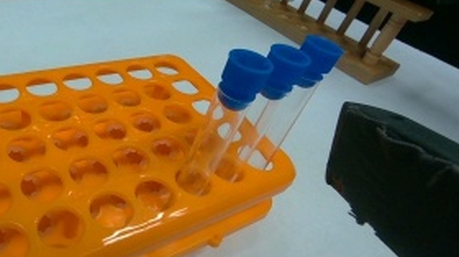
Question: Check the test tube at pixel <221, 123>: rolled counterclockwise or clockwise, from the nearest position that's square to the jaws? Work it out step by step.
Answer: Ends: lower <187, 191>; upper <255, 52>
Axis, upper to lower (right, down, forward): x=-0.36, y=0.70, z=0.62
Fingers: x=-0.28, y=-0.37, z=0.89
Result: CW

